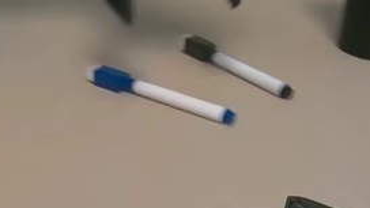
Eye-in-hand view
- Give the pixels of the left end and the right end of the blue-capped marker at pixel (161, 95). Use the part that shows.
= (89, 71) and (235, 119)
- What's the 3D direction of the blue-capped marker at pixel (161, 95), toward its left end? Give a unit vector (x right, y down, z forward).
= [-0.84, -0.29, 0.45]
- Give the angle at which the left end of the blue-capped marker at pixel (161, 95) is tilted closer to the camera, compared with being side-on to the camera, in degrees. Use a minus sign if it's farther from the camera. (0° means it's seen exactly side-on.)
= -30
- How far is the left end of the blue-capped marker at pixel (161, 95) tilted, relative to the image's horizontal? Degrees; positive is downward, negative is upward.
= -18
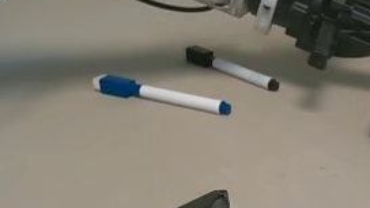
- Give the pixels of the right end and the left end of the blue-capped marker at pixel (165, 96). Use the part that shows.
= (231, 109) and (94, 81)
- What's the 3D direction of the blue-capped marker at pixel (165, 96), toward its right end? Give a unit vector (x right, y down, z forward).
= [0.85, 0.17, -0.50]
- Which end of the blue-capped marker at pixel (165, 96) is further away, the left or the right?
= the left end
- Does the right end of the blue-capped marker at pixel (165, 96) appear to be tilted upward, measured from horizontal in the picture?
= no
